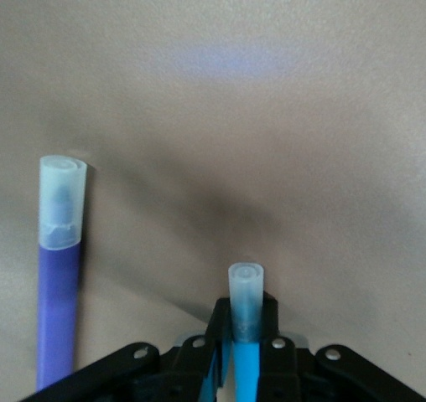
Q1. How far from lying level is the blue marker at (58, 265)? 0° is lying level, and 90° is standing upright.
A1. 1 degree.

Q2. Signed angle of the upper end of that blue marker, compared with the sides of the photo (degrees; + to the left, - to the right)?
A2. -3

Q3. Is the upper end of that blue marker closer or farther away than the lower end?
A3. Closer.

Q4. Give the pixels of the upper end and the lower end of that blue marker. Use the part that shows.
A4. (64, 156) and (52, 387)

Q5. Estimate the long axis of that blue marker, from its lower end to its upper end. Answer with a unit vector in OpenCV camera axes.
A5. x=0.20, y=-0.90, z=-0.38

